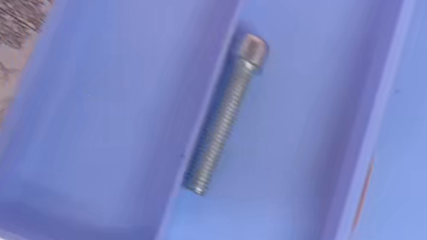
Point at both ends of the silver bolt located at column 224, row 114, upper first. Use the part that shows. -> column 257, row 36 and column 192, row 191
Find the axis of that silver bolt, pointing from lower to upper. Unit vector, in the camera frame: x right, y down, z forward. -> [0.41, -0.90, 0.17]
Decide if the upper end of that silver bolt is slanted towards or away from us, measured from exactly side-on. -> away
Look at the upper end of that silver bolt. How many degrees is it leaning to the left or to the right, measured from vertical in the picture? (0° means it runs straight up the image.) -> 23° right
